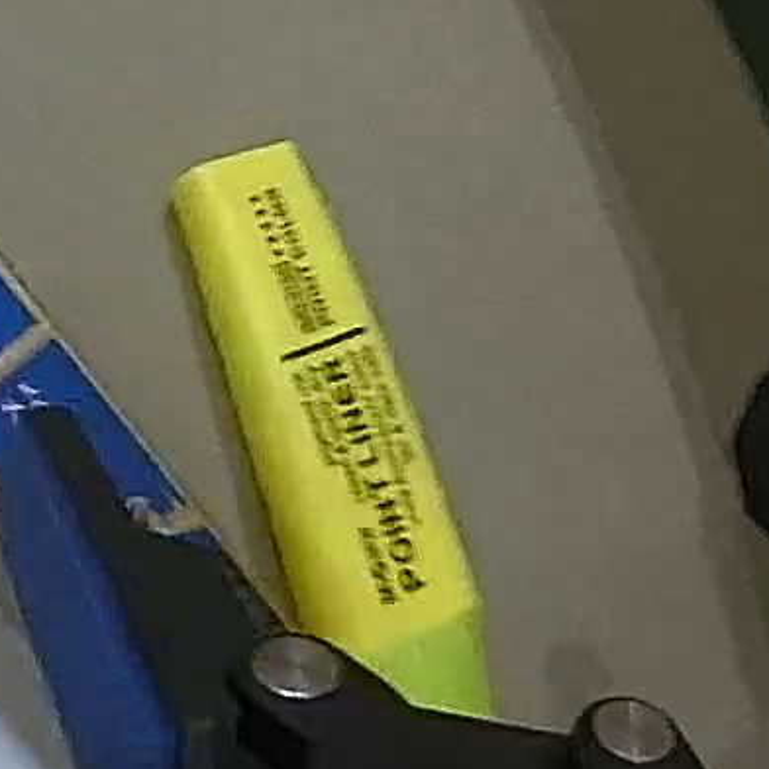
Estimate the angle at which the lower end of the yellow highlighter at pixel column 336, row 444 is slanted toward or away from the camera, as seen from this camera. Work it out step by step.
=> Ends: lower column 429, row 739; upper column 221, row 153
Axis, upper to lower (right, down, forward): x=0.39, y=0.92, z=-0.08
Result: 3° toward
